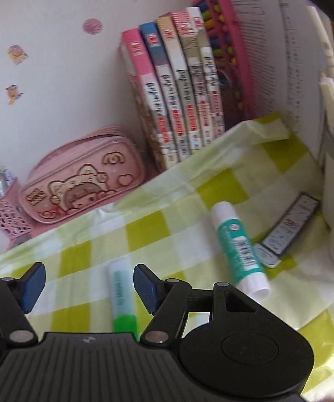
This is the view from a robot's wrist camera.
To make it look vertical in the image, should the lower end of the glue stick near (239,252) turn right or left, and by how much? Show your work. Ends: lower (258,303); upper (216,203)
Result: Turn it 23° left.
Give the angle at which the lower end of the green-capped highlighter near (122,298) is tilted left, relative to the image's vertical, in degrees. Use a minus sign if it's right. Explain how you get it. Ends: lower (126,338); upper (118,258)
Result: -6
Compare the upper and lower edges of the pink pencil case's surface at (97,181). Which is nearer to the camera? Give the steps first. Normal (right, down, forward): [0.31, 0.46, -0.83]
Result: Upper.
